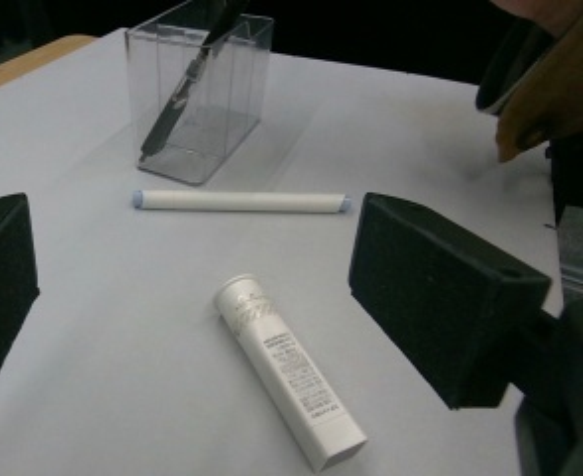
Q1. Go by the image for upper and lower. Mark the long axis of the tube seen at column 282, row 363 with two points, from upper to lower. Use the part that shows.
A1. column 228, row 284 and column 344, row 457

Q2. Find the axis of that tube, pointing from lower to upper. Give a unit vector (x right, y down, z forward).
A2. (-0.55, -0.64, 0.53)

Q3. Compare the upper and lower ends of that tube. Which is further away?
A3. the upper end

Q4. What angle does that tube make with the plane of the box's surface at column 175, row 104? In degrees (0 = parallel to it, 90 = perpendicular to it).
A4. 42 degrees

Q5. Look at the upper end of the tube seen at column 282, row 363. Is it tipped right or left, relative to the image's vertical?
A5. left

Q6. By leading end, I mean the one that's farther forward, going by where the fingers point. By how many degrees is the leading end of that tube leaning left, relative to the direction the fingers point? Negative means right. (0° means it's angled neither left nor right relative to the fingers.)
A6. 24

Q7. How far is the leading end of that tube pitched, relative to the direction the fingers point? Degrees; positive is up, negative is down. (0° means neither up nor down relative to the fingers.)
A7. 26

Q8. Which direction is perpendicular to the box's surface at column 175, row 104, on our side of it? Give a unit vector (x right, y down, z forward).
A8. (-0.23, 0.62, -0.75)

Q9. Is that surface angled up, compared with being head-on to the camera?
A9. no

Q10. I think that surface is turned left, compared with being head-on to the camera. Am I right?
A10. yes

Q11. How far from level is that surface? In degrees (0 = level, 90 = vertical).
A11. 89 degrees

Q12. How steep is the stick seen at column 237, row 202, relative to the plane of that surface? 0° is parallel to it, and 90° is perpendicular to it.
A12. 21 degrees

